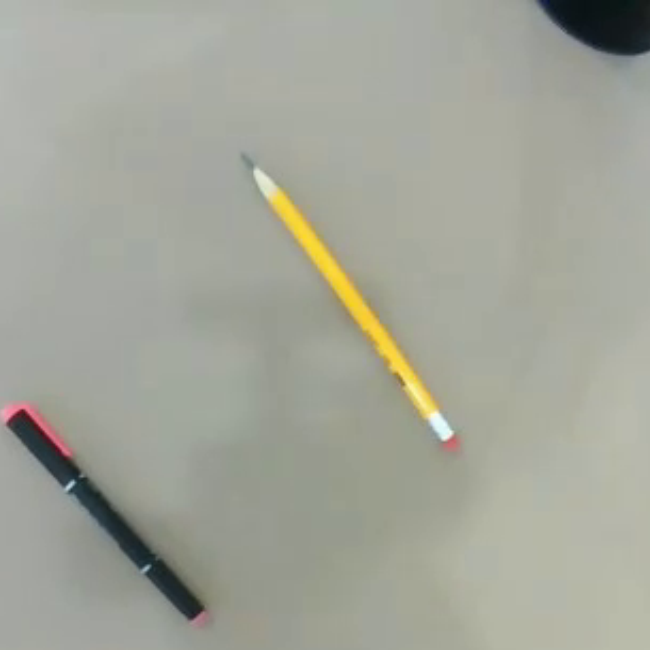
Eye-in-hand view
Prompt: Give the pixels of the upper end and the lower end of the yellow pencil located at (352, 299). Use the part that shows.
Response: (243, 155) and (453, 449)

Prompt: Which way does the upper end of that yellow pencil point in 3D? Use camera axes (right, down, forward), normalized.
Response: (-0.58, -0.82, 0.06)

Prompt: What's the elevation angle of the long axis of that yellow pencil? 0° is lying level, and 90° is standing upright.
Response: 0°

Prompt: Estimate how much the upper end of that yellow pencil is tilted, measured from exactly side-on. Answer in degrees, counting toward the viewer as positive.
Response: -4

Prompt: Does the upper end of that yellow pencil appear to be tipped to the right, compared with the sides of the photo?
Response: no

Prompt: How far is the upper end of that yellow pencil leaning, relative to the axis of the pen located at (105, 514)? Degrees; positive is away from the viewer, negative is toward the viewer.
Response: 1

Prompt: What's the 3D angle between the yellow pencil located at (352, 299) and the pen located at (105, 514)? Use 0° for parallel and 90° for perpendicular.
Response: 7°

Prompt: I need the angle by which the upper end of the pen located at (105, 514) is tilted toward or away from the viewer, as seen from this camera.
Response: 3° away from the viewer

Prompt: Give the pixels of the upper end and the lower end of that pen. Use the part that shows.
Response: (8, 405) and (203, 623)

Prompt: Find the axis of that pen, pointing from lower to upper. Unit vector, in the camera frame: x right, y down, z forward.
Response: (-0.67, -0.74, 0.05)

